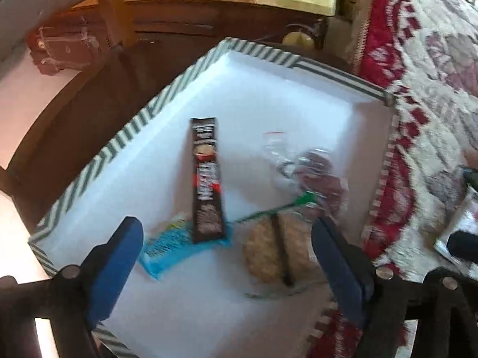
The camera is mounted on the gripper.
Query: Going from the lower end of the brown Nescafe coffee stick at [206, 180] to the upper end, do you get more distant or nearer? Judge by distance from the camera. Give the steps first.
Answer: Ends: upper [203, 118]; lower [210, 242]
Axis, lower to upper (right, down, forward): [-0.13, -0.76, 0.64]
Result: more distant
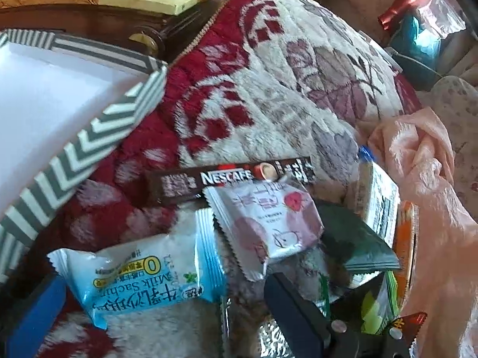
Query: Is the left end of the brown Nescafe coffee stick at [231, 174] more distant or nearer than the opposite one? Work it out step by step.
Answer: Ends: left [149, 190]; right [312, 161]
Axis, right to left (right, down, forward): [-0.85, 0.16, -0.51]
Result: nearer
